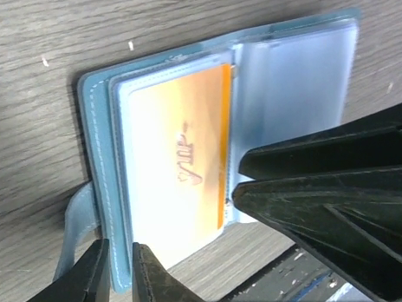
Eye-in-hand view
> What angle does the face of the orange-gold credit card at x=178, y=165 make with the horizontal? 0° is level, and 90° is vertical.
2 degrees
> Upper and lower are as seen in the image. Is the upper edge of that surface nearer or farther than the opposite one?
Nearer
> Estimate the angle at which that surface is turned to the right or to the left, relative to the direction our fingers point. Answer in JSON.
{"direction": "right", "degrees": 37}
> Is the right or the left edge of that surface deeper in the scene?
Right
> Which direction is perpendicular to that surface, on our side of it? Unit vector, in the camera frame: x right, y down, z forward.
(0.71, 0.27, -0.65)
